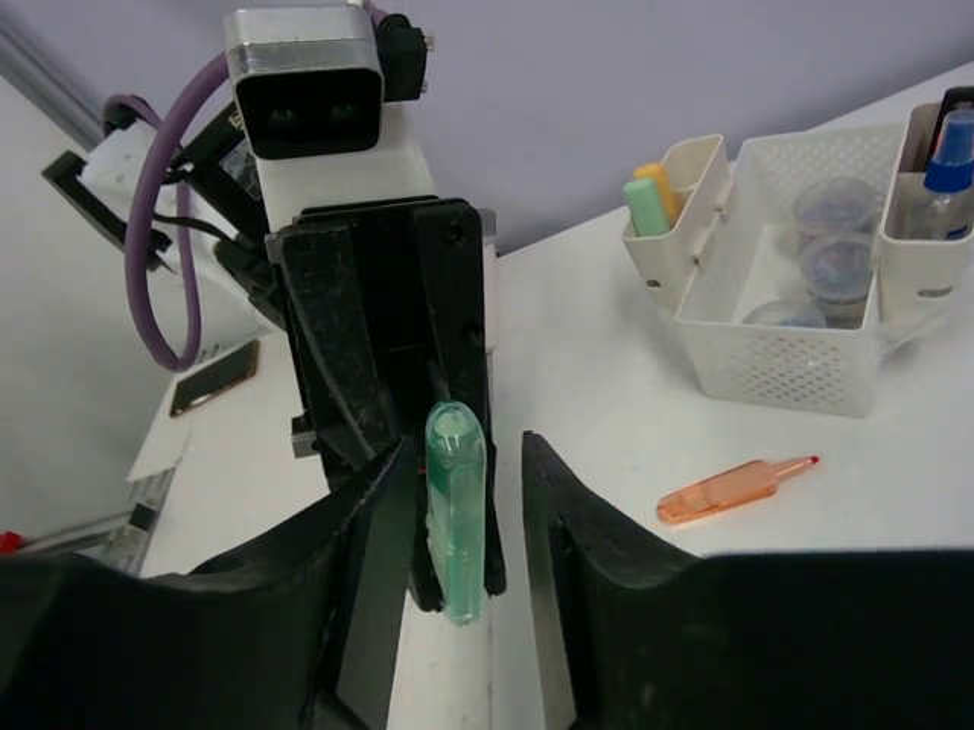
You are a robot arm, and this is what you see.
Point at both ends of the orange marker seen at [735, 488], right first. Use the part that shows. [818, 458] and [658, 516]
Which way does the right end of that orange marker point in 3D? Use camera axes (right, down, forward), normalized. [0.87, -0.41, -0.28]
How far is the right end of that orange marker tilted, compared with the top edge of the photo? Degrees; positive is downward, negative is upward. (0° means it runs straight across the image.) -20
